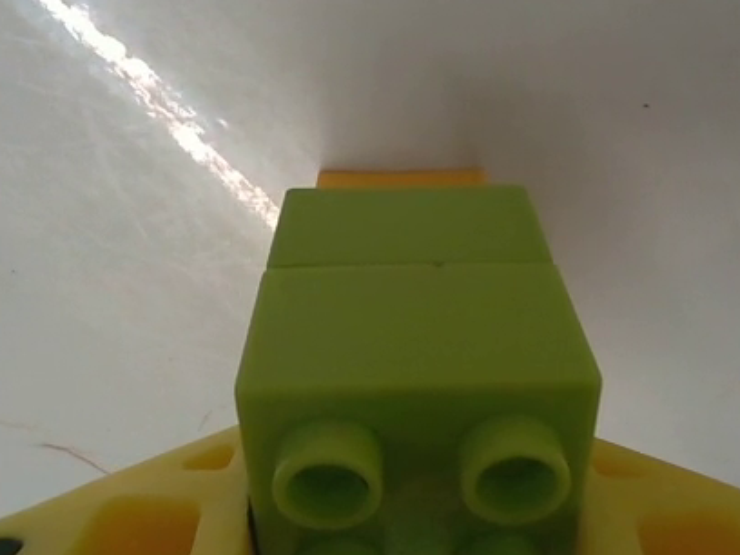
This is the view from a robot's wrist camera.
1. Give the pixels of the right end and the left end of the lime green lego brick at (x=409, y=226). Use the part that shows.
(x=549, y=226) and (x=270, y=226)
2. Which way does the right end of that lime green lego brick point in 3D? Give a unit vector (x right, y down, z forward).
x=1.00, y=0.01, z=-0.09
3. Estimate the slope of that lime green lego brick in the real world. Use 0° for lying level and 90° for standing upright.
3 degrees.
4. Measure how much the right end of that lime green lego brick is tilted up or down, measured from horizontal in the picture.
0 degrees.
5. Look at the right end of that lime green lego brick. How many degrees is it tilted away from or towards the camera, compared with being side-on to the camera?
2 degrees towards the camera.
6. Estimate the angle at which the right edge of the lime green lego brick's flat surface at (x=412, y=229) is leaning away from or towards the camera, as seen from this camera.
2 degrees towards the camera.
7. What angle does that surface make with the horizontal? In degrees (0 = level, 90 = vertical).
90 degrees.
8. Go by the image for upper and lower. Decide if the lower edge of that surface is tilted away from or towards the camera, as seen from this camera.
Towards the camera.
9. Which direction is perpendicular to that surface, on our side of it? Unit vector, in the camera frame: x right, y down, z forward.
x=-0.05, y=-0.83, z=-0.56
